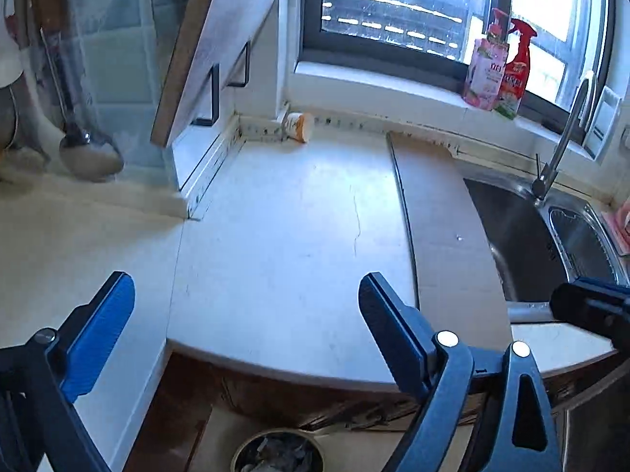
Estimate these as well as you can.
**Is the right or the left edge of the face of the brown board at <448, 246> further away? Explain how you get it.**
Normal (right, down, forward): [0.17, -0.66, -0.74]
Result: The right edge

